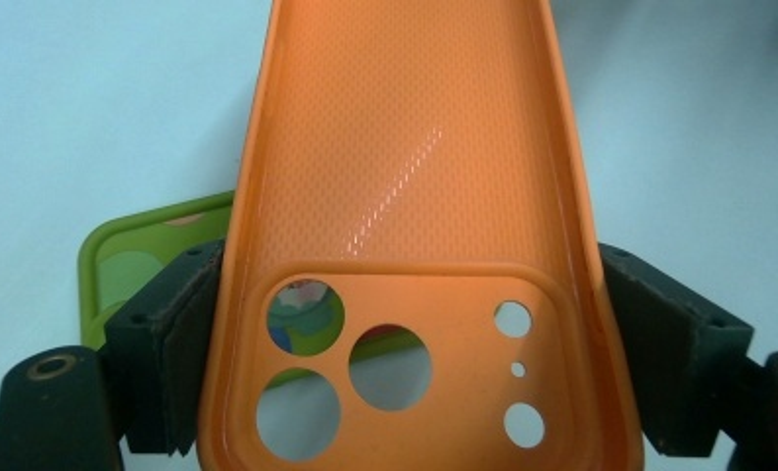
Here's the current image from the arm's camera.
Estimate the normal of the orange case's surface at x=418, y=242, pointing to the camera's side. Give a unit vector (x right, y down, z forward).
(0.02, -0.41, -0.91)

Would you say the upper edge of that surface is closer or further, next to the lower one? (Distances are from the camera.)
Further.

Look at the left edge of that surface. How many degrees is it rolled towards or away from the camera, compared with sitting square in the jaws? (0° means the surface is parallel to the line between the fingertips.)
2° away.

